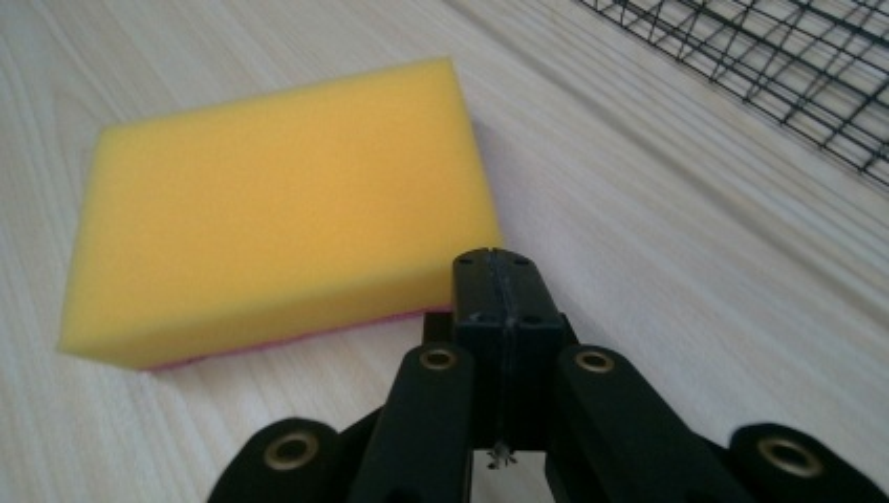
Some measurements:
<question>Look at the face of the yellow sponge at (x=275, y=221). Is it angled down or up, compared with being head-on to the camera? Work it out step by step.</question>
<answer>Normal (right, down, forward): (-0.10, -0.41, -0.91)
Result: up</answer>
